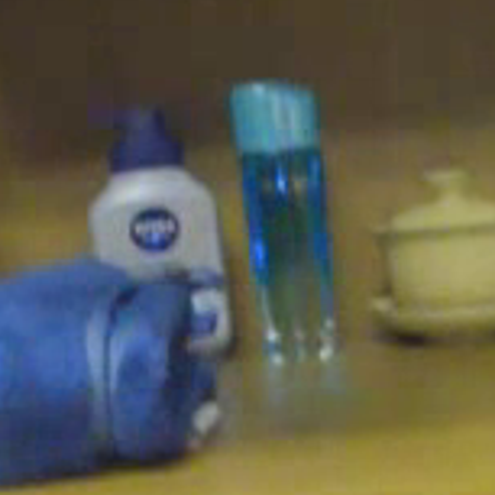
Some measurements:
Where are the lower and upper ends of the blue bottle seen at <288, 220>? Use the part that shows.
<303, 360> and <273, 79>
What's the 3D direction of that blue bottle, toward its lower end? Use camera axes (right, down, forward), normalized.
x=0.10, y=0.98, z=0.18
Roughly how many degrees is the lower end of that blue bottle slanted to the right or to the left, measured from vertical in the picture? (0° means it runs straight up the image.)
6 degrees right
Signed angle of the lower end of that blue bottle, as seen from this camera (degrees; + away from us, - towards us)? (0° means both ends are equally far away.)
9
